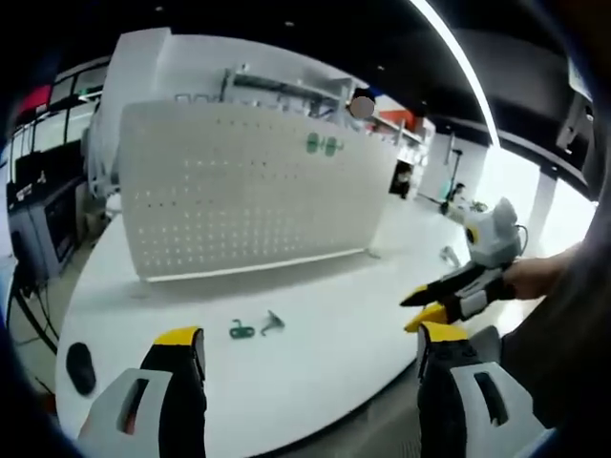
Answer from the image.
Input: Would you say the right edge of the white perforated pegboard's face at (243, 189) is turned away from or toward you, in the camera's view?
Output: away
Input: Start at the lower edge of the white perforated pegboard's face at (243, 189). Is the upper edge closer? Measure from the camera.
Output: yes
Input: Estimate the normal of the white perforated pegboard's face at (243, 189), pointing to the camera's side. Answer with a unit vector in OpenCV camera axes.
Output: x=0.49, y=0.43, z=-0.76
